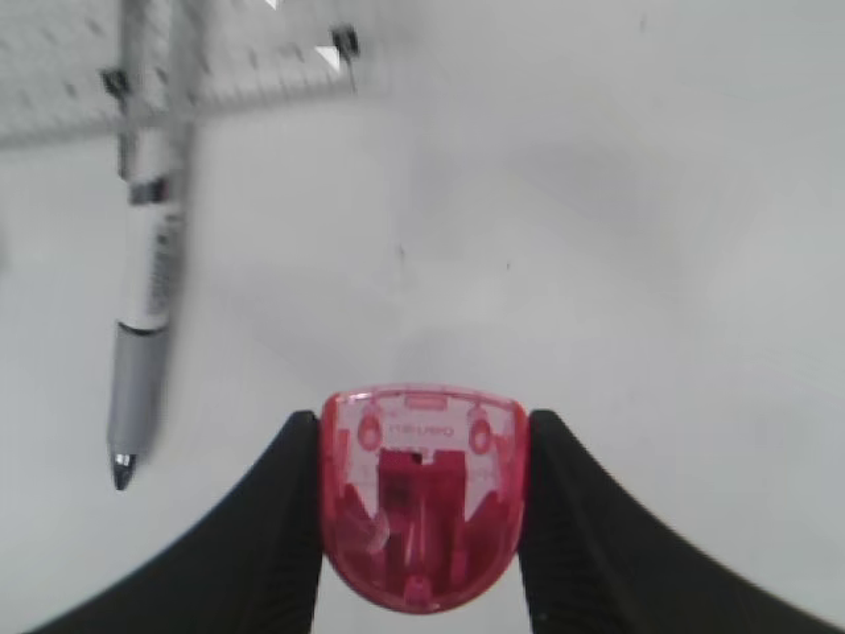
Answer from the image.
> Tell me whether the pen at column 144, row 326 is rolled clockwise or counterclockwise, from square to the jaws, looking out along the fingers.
CW.
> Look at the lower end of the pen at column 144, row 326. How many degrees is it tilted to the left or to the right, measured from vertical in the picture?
6° left.
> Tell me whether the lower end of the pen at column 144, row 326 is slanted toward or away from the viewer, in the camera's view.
Away.
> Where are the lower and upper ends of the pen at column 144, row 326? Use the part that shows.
column 126, row 489 and column 160, row 171
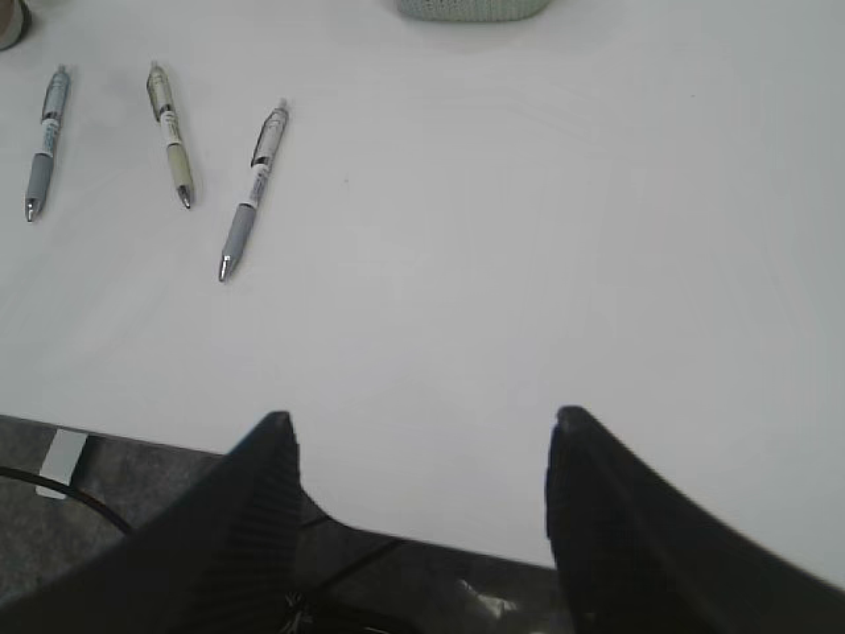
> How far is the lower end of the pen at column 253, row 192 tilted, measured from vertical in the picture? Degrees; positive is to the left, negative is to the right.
18
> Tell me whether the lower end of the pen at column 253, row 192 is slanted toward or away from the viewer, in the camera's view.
Toward.
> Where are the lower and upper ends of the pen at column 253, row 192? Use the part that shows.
column 223, row 282 and column 283, row 99
